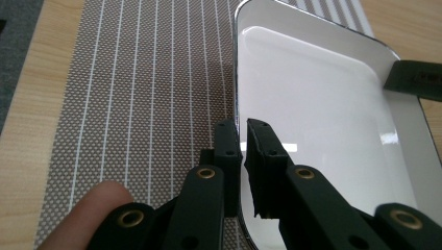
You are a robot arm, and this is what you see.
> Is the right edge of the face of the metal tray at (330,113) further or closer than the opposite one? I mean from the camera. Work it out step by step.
Normal (right, down, forward): x=0.31, y=-0.26, z=-0.91
Result: Further.
